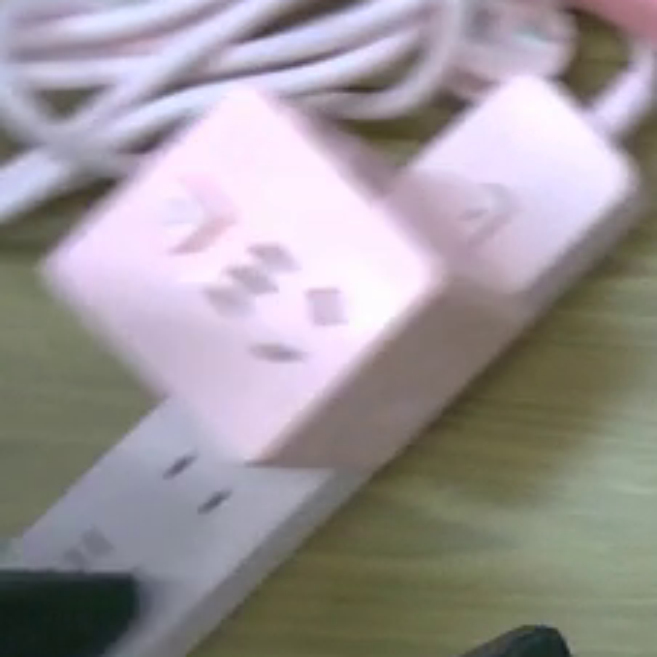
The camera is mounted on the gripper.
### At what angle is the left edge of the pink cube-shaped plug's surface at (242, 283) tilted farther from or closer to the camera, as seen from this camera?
Farther by 28°

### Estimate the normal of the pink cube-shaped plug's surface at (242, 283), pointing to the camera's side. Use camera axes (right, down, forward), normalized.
(-0.42, -0.13, -0.90)

